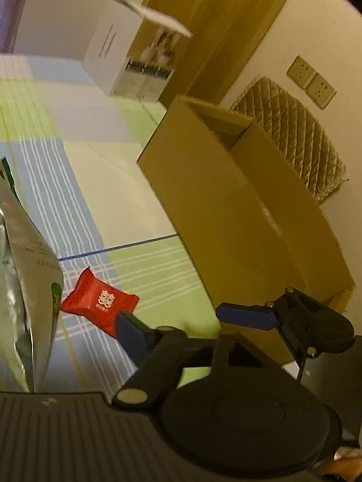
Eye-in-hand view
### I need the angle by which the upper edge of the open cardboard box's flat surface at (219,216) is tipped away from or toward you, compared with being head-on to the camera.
8° toward

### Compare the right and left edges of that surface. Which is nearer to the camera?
Right

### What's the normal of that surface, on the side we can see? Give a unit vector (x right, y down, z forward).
[-0.69, 0.17, -0.71]

